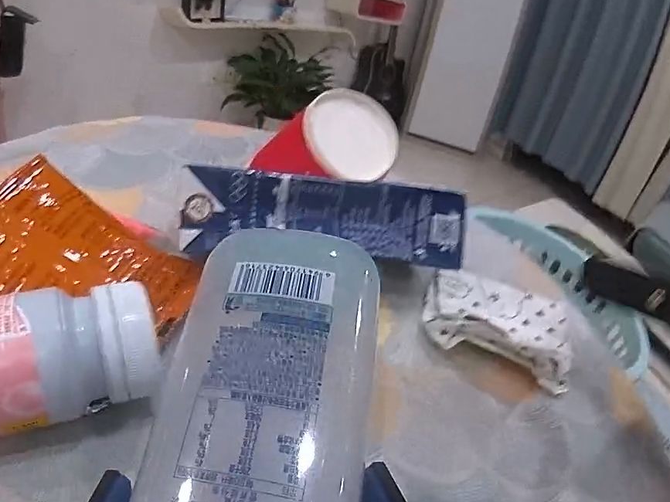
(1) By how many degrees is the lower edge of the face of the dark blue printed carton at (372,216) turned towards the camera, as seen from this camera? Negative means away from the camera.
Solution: -2
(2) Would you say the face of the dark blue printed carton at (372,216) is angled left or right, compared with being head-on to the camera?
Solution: Right
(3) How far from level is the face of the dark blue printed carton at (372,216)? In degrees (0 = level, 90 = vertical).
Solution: 58°
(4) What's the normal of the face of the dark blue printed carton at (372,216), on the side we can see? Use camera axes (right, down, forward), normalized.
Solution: (0.29, 0.10, -0.95)
